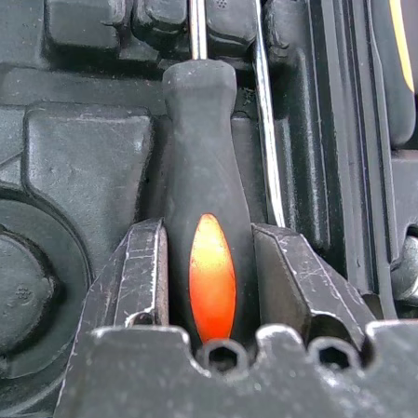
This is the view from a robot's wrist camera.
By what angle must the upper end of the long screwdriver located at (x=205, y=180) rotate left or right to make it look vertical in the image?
Turn it right by 4 deg
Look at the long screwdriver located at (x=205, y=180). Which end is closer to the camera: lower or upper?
Lower
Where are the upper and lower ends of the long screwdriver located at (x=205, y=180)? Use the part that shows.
(x=192, y=0) and (x=217, y=343)
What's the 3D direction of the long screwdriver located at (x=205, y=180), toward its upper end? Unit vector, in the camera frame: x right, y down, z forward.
x=-0.07, y=-0.98, z=0.20
